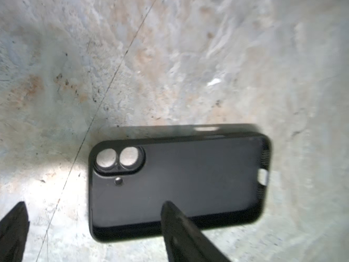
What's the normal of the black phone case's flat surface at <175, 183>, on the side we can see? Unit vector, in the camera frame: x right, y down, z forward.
[0.52, 0.23, -0.82]

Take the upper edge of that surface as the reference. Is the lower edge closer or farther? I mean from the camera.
Farther.

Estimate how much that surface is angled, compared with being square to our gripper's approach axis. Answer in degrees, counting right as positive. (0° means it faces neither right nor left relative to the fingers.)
7

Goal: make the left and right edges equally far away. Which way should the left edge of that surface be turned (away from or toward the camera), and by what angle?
Turn it 34 deg away from the camera.

